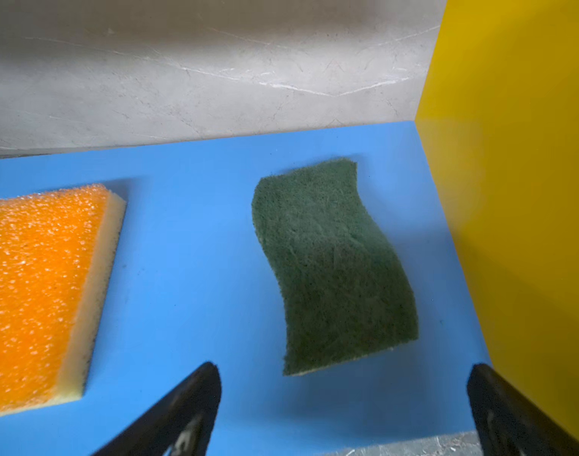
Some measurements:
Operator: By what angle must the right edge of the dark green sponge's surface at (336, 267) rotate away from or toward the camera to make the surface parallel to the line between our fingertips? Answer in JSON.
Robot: {"turn": "none", "degrees": 0}
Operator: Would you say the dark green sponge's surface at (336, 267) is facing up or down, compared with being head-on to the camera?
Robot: up
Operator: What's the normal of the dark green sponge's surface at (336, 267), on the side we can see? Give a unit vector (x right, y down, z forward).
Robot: x=-0.19, y=-0.44, z=-0.88
